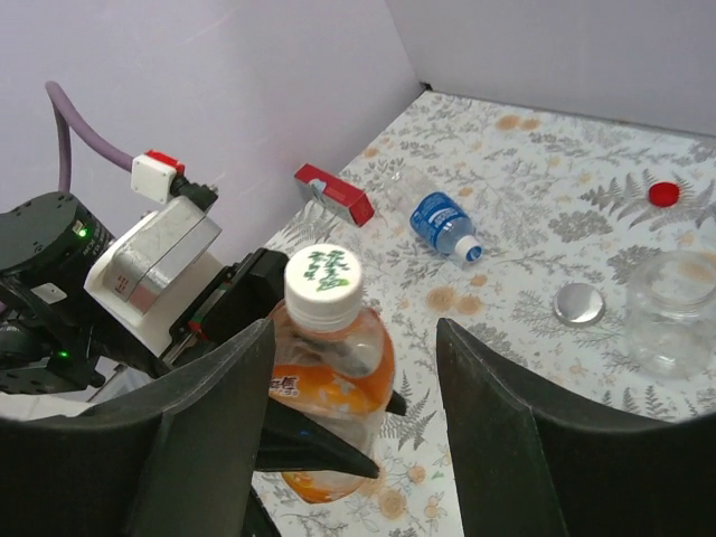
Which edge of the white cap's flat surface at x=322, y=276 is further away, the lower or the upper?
the upper edge

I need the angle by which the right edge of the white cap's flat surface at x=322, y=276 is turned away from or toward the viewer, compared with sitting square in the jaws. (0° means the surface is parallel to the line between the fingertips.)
0°

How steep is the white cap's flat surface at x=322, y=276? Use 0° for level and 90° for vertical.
25°

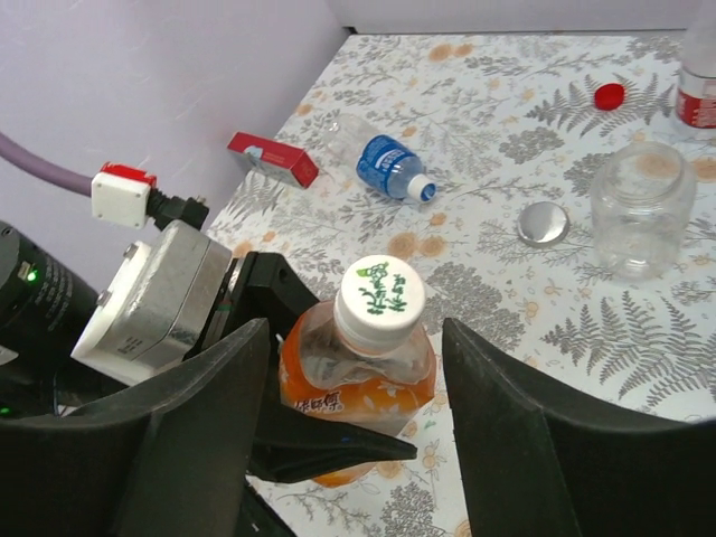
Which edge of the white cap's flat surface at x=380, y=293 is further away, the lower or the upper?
the upper edge

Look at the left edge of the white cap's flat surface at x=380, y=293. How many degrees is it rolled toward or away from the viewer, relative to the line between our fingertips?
5° toward the viewer

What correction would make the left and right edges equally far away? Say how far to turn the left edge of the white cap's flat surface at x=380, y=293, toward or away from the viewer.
turn it 8° away from the viewer

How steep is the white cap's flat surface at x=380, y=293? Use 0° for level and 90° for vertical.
32°

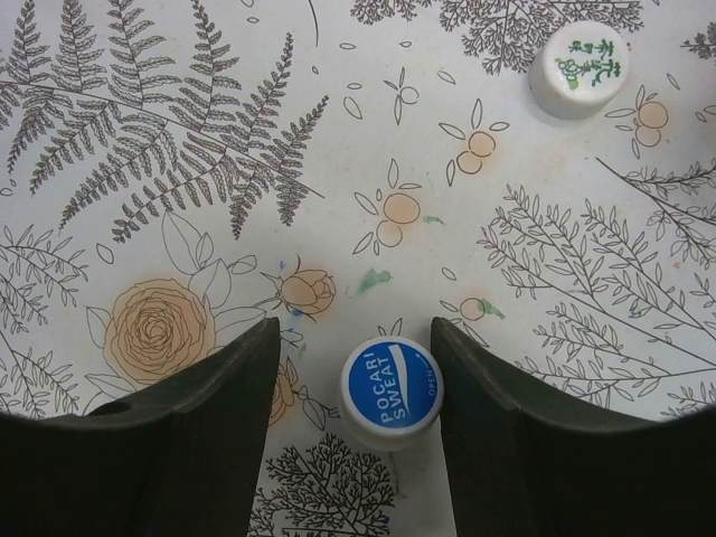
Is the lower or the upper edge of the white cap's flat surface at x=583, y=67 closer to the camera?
the lower edge

